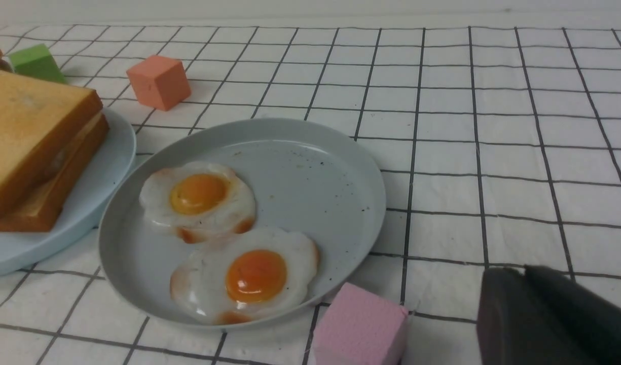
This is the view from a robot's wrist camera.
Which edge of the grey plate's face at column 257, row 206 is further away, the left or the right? Left.
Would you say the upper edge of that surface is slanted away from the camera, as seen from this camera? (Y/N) Y
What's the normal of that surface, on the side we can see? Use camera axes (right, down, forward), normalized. [-0.08, -0.73, -0.67]
